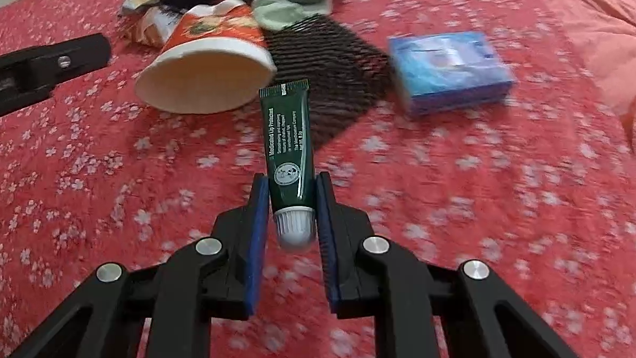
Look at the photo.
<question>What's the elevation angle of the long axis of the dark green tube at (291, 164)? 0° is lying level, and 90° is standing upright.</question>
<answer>10°</answer>
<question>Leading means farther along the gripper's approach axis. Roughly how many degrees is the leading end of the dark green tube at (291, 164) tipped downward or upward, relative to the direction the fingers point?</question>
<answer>upward by 42°</answer>
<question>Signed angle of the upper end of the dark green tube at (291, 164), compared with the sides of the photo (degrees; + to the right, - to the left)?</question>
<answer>-5</answer>
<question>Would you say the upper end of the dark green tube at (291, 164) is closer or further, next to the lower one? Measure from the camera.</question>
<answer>further</answer>
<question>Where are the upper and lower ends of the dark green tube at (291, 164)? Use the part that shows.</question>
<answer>(284, 81) and (299, 248)</answer>
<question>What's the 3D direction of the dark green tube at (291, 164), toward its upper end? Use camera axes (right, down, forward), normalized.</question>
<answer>x=-0.12, y=-0.94, z=0.33</answer>
